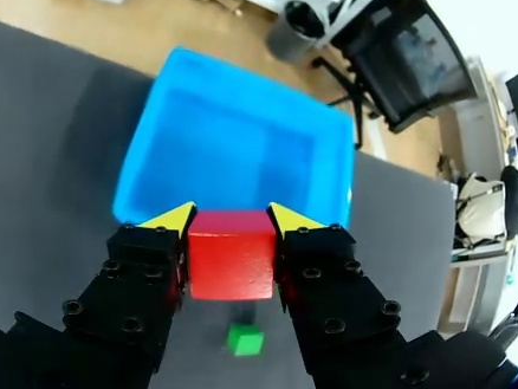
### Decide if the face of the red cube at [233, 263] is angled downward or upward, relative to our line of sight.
Down.

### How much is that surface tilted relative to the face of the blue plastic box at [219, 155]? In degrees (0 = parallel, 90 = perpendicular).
22°.

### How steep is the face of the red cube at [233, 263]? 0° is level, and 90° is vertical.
25°.

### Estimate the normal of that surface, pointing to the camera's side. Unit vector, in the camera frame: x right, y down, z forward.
x=0.14, y=0.24, z=-0.96

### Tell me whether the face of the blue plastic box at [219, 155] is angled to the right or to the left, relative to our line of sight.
Right.

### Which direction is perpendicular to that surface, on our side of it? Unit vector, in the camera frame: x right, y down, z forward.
x=0.43, y=-0.01, z=-0.90

